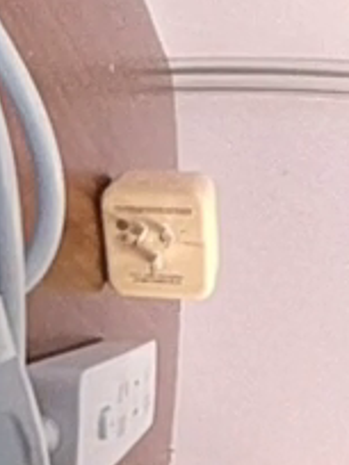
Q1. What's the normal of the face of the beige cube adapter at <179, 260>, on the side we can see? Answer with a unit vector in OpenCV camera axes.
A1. (-0.14, 0.26, -0.95)

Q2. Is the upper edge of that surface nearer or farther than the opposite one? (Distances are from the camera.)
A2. nearer

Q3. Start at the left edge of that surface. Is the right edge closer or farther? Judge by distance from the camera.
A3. closer

